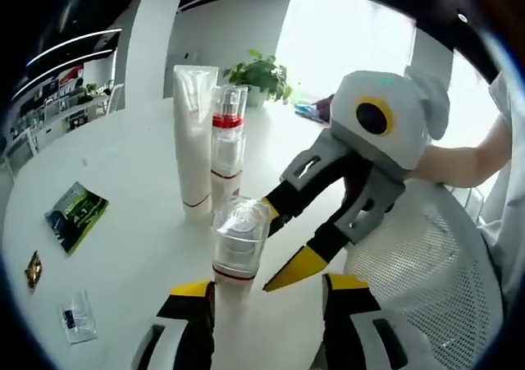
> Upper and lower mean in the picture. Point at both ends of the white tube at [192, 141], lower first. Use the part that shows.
[198, 218] and [197, 65]
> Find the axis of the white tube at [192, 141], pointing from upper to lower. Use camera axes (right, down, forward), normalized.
(-0.15, 0.85, 0.51)
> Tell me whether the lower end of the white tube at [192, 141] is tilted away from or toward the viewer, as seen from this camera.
Away.
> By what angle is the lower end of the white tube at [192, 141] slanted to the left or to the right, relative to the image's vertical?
0 degrees.
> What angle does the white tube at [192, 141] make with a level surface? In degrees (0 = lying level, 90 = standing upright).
85 degrees.
